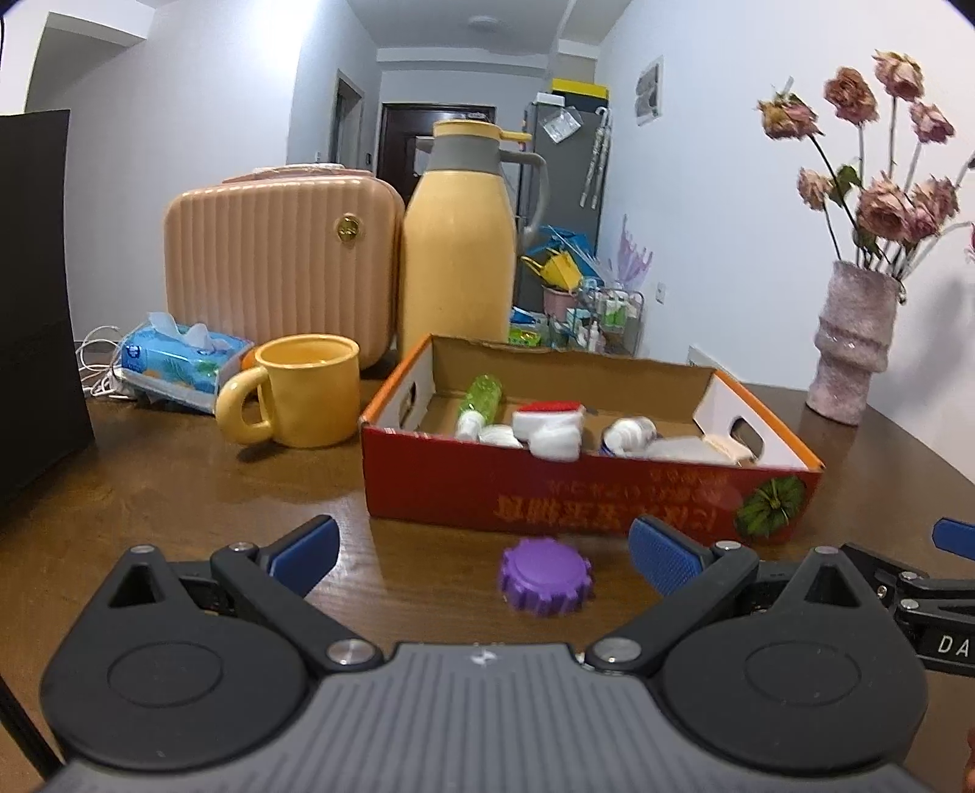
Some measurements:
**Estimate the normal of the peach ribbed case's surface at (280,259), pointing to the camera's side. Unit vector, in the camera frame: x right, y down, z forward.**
x=0.07, y=0.38, z=-0.92

